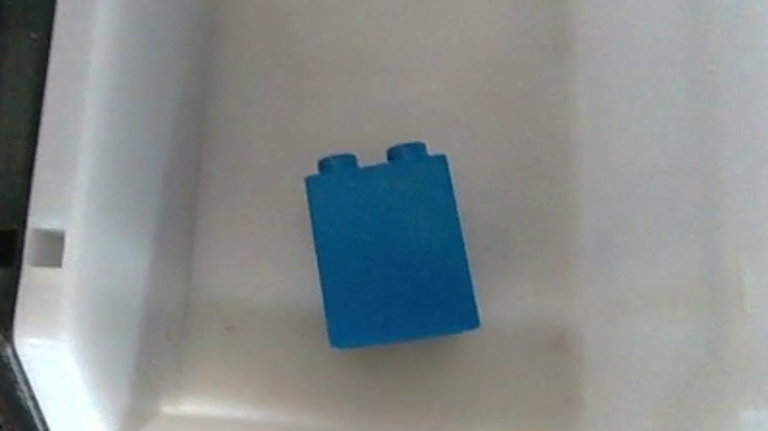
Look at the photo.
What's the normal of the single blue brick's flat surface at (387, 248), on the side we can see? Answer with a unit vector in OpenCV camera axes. [0.01, -0.19, -0.98]
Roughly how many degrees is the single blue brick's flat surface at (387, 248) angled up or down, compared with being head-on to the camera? Up by 8 degrees
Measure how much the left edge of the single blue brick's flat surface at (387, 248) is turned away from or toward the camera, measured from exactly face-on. Toward the camera by 1 degree
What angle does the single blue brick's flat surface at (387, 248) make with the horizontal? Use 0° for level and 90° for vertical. 2 degrees
